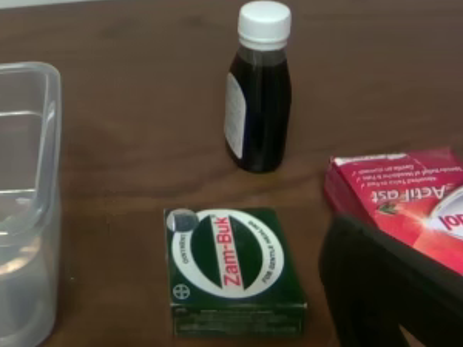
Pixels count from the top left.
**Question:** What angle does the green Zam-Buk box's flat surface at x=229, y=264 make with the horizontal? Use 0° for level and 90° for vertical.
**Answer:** 1 degree

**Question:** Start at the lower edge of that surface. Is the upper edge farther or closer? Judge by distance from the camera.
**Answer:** farther

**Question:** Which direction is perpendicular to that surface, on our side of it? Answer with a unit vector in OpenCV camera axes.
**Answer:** x=0.07, y=-0.72, z=-0.69

